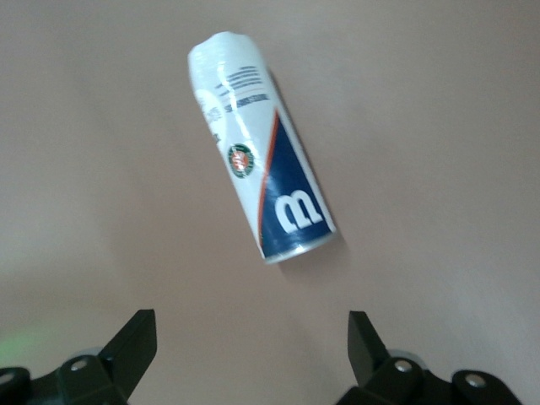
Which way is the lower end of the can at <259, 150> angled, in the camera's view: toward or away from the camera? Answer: Toward.
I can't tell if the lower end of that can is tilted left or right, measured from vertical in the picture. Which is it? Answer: Right.
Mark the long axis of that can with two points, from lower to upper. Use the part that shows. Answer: <303, 252> and <210, 37>
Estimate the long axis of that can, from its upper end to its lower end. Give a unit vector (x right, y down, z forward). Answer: [0.39, 0.91, -0.13]
